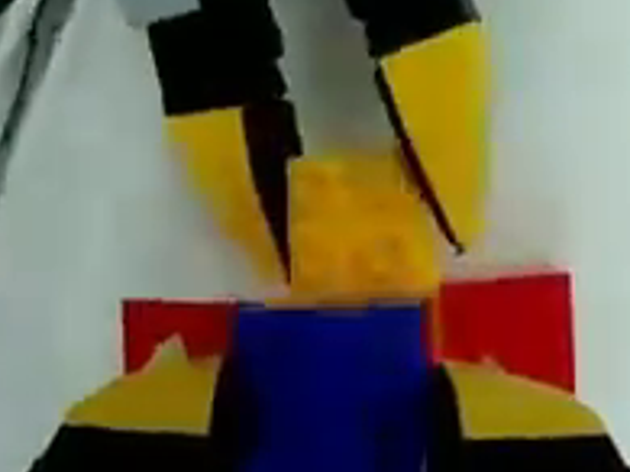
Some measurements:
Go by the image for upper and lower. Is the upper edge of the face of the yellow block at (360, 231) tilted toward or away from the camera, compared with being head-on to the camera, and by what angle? 5 degrees toward
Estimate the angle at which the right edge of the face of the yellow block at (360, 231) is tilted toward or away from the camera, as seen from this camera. 12 degrees toward
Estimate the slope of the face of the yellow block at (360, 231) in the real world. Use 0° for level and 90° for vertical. 5 degrees
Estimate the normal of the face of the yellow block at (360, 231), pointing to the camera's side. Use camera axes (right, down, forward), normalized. x=-0.28, y=0.09, z=-0.96
